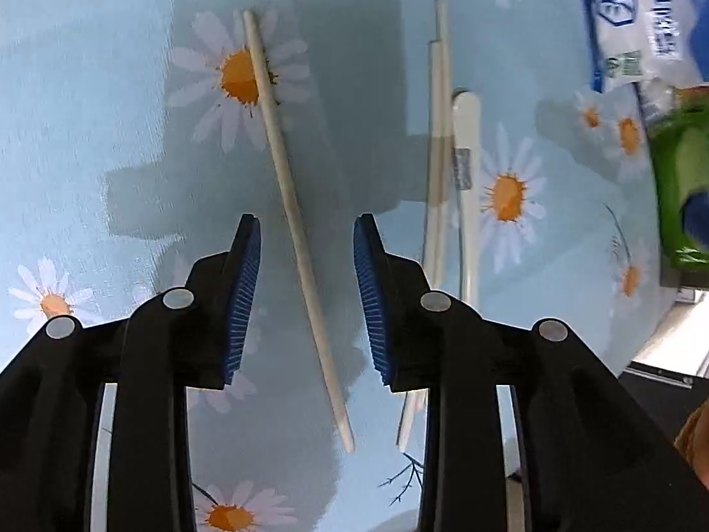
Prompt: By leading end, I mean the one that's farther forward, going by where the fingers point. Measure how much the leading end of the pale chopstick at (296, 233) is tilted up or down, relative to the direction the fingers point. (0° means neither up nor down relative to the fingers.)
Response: 70 deg up

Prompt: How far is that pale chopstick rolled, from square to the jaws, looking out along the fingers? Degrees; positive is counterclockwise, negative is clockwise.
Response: 13

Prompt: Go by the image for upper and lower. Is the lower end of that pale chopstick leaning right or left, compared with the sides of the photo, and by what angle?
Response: 13 deg right

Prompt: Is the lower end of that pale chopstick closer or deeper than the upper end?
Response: Deeper

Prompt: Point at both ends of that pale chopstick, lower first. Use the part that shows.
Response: (350, 452) and (250, 9)

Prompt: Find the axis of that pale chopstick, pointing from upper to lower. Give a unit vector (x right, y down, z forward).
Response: [0.20, 0.94, 0.29]

